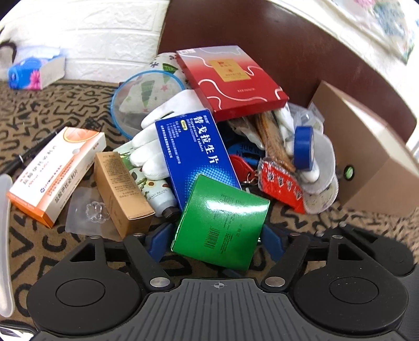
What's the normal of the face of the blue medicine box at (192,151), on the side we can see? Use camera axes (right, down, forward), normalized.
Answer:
x=0.16, y=-0.32, z=-0.93
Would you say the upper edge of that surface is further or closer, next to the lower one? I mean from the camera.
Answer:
further
